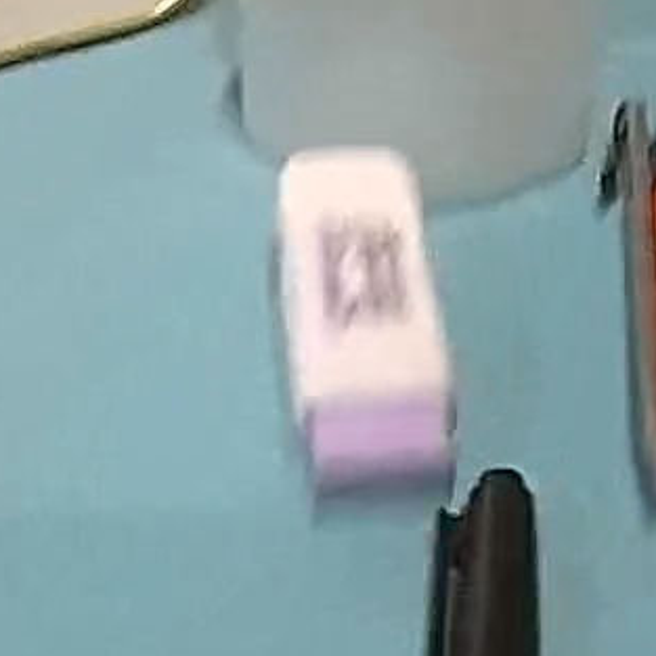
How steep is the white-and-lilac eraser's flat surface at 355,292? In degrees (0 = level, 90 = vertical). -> 6 degrees
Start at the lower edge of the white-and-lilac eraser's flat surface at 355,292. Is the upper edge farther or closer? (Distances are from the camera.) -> farther
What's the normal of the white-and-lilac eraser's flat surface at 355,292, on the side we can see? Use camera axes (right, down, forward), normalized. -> [-0.01, -0.74, -0.67]
